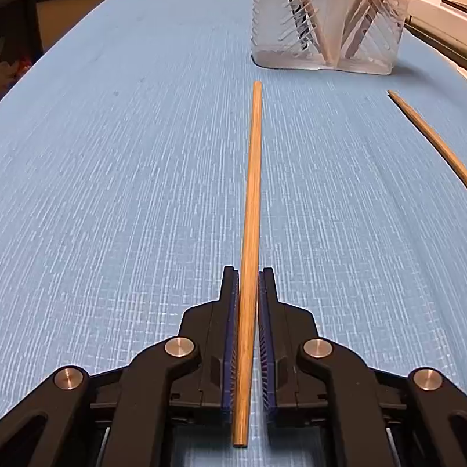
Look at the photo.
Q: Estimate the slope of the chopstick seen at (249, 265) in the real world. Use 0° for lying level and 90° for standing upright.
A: 1°.
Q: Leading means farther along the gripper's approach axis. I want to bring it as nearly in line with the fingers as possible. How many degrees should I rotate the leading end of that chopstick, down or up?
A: Turn it 24° down.
